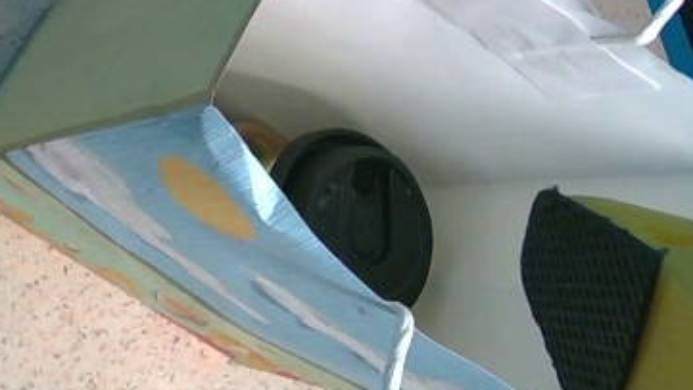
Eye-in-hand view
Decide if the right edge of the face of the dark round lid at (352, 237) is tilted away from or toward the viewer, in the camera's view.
away

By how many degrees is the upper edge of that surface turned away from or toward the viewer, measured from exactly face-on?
3 deg toward

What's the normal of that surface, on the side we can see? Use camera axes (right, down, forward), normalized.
(0.66, 0.00, -0.75)

